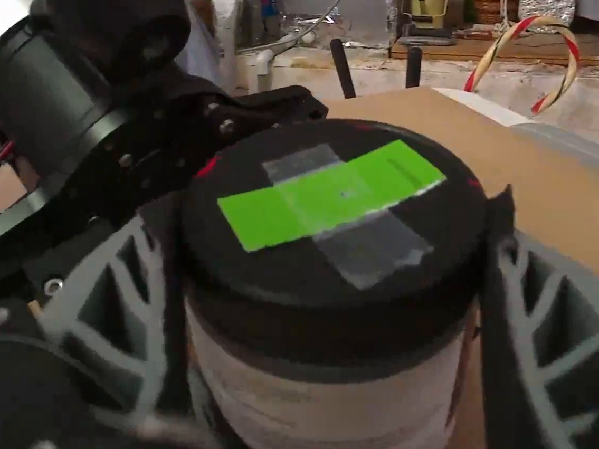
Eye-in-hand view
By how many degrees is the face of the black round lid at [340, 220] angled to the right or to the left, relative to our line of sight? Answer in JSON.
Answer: {"direction": "none", "degrees": 0}
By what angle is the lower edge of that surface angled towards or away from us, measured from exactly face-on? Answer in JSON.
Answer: {"direction": "towards", "degrees": 45}
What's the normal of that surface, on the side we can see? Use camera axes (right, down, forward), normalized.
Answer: [-0.05, -0.71, -0.71]
